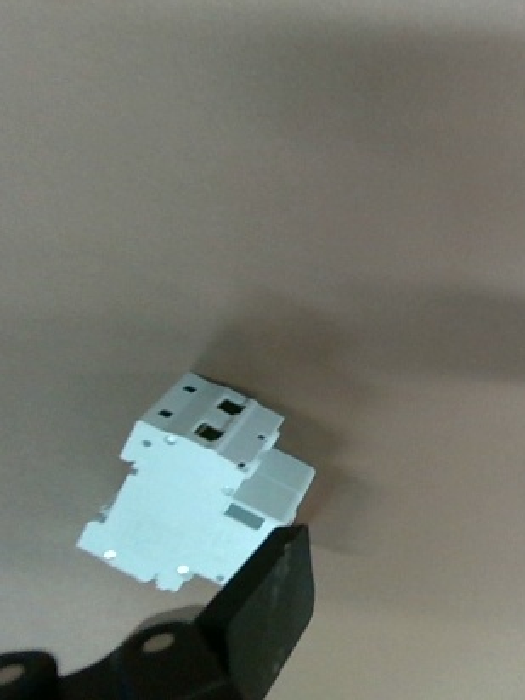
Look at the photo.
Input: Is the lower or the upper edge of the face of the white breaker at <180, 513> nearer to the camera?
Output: Upper
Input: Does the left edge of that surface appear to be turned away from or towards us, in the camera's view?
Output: Away
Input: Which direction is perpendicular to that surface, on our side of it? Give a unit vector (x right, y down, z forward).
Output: [-0.39, 0.45, -0.81]
